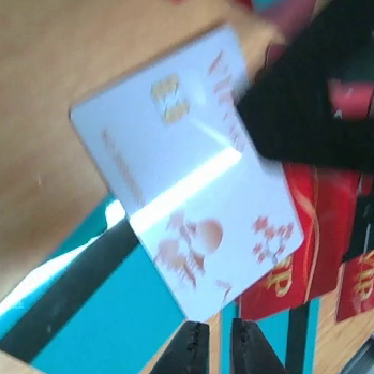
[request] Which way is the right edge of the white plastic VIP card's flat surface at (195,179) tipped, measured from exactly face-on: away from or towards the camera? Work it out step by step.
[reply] Normal (right, down, forward): [0.46, 0.26, -0.85]
Result: Away from the camera.
